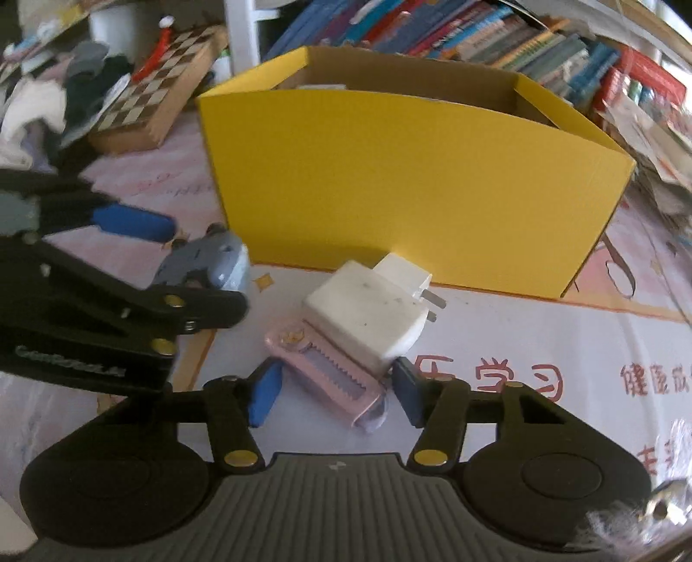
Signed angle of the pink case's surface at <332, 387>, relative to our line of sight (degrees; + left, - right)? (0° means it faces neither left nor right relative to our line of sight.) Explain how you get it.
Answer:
Normal (right, down, forward): x=-0.05, y=-0.61, z=-0.79
Result: 5
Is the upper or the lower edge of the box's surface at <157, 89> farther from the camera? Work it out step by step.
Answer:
Normal (right, down, forward): x=-0.06, y=-0.29, z=-0.95
Result: upper
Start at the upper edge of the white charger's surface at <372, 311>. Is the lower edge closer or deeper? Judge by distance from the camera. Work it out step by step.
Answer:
Normal (right, down, forward): x=0.01, y=-0.64, z=-0.77
Result: closer
